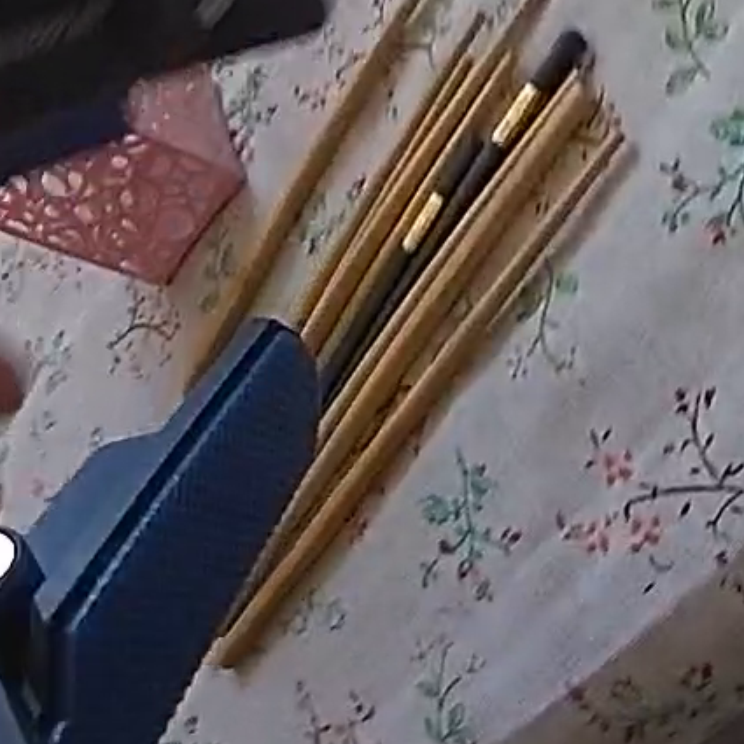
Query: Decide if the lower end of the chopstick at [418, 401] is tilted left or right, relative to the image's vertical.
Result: left
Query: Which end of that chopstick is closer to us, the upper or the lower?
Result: upper
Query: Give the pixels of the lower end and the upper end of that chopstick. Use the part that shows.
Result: [219, 666] and [623, 134]
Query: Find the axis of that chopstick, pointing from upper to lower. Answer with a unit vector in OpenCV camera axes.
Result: (-0.55, 0.74, 0.39)
